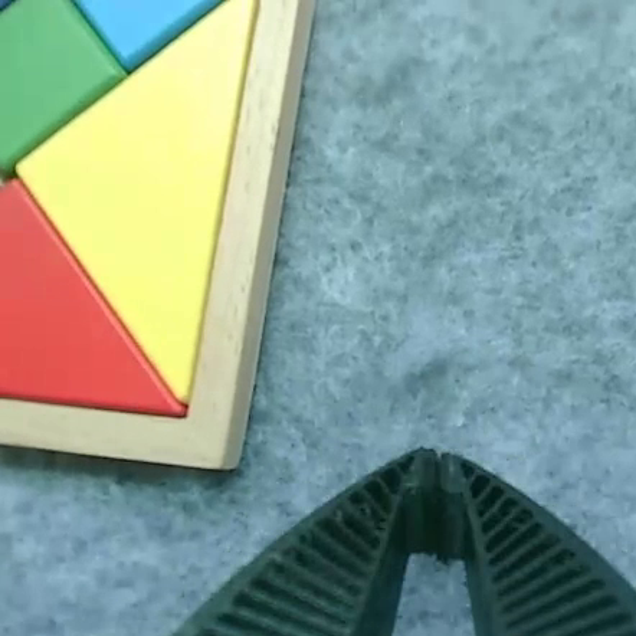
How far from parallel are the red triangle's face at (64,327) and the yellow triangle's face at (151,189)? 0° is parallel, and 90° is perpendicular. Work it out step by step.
Normal (right, down, forward): x=-0.33, y=-0.18, z=-0.93
Other normal: x=-0.31, y=-0.18, z=-0.93
Result: 1 degree.
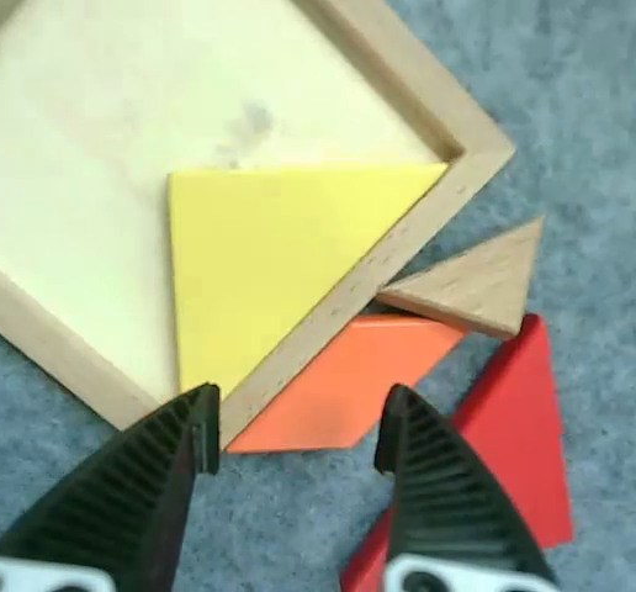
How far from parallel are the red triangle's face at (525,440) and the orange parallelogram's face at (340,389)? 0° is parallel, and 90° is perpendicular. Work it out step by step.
Normal (right, down, forward): x=0.22, y=0.18, z=-0.96
Other normal: x=0.20, y=0.19, z=-0.96
Result: 1 degree.
